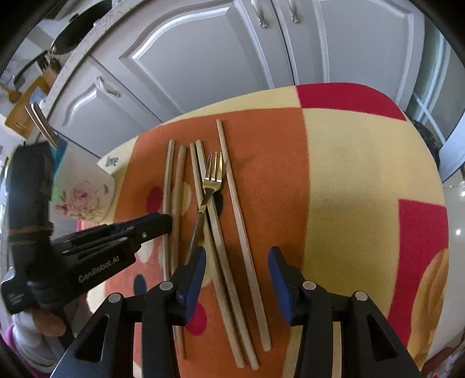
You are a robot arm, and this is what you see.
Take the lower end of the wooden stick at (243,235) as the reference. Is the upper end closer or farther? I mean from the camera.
Farther.
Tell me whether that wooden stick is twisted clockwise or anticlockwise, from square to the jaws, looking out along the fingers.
Anticlockwise.
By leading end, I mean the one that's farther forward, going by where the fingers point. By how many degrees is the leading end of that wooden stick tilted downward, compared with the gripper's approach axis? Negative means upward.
-53
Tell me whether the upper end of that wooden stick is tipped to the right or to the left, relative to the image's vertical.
Left.
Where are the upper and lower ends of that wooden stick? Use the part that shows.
(217,119) and (267,351)
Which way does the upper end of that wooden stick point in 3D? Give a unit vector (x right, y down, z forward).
(-0.19, -0.87, 0.45)
